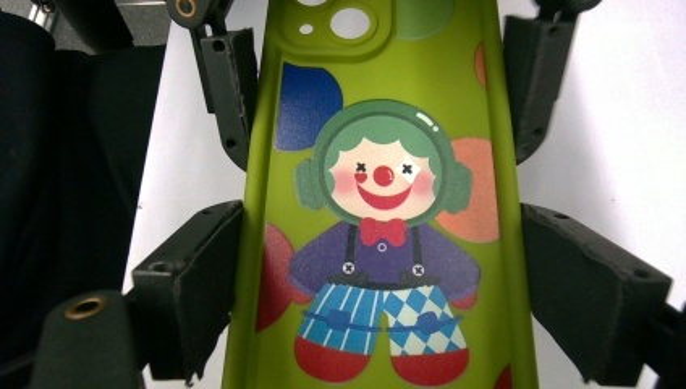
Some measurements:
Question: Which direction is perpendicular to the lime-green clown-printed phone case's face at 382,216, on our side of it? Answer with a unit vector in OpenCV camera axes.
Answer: x=-0.04, y=-0.21, z=-0.98

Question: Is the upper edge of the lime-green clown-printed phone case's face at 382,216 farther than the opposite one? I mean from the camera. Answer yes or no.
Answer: yes

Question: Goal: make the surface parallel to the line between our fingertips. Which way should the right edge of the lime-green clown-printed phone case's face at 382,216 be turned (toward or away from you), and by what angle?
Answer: turn it 3° away from me

